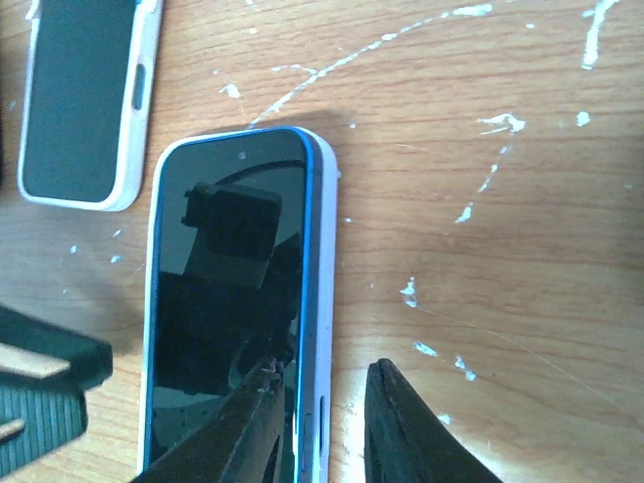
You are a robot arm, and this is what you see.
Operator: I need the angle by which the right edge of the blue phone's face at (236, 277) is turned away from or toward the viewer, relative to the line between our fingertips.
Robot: 26° toward.
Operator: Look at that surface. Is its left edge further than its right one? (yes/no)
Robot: Yes.
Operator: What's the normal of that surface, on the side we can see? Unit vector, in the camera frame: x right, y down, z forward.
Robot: (-0.45, -0.03, -0.89)
